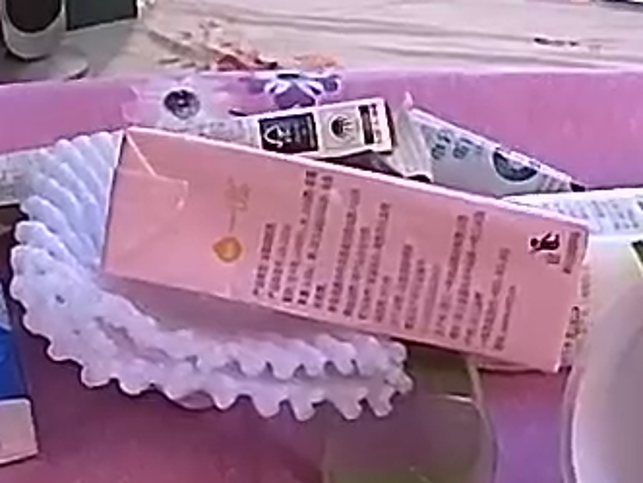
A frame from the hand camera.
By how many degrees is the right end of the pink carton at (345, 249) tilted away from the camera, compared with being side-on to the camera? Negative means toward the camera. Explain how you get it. Ends: right (576, 306); left (111, 196)
Axis, left to right (right, down, forward): (0.97, 0.22, -0.04)
Result: -1
